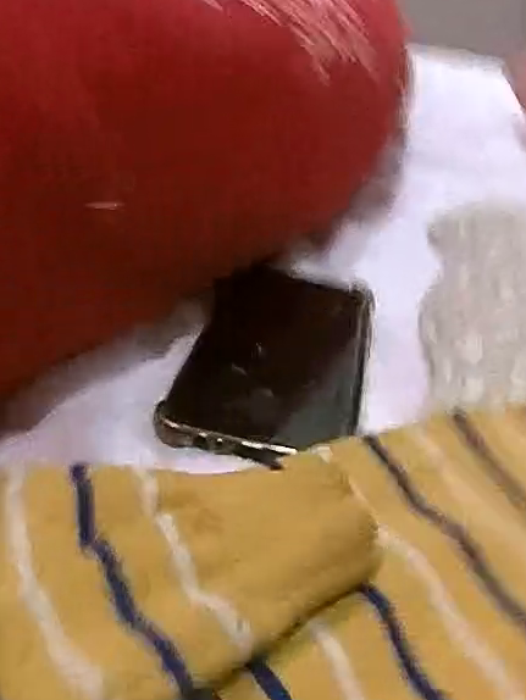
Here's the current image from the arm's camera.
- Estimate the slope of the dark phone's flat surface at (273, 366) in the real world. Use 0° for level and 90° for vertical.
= 6°.
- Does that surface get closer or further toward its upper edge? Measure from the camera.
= Further.
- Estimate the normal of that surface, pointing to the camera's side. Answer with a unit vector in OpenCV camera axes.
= (0.11, -0.86, -0.51)
